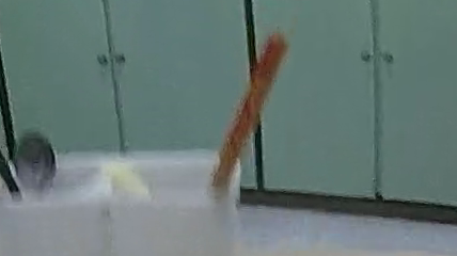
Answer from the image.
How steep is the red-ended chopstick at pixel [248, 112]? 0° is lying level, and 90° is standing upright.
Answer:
59°
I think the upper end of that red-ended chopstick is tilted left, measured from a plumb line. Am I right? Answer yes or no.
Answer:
No
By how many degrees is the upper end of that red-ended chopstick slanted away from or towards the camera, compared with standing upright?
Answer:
23° towards
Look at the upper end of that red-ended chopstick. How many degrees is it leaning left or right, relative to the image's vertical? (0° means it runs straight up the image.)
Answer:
23° right
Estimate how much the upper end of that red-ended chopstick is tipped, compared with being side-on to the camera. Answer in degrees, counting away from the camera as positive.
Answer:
-34
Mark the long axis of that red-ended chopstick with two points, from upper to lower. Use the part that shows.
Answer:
[281, 33] and [214, 191]
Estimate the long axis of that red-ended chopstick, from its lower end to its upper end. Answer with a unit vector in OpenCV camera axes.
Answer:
(0.32, -0.76, -0.57)
